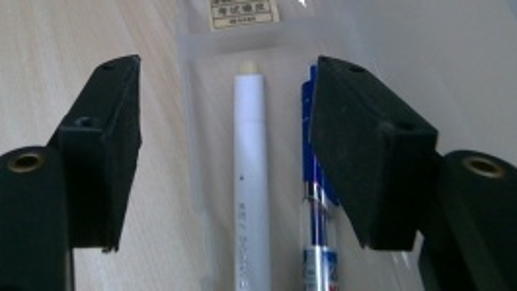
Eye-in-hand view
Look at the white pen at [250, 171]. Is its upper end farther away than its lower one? Yes
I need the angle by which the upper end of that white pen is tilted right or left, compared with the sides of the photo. 0°
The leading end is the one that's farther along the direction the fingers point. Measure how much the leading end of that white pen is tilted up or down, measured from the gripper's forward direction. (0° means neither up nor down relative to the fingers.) 44° up
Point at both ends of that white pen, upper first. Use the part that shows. [250, 65] and [250, 290]
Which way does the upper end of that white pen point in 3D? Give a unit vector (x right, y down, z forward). x=0.01, y=-0.96, z=0.29
